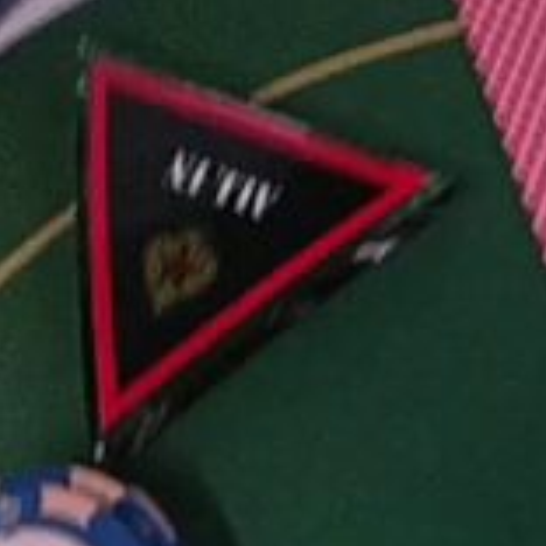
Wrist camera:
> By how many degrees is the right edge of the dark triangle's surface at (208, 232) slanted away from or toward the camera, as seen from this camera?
6 degrees toward
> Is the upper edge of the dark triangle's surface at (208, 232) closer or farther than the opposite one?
farther
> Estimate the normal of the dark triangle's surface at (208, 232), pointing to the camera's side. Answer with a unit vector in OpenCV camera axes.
[-0.05, -0.40, -0.91]
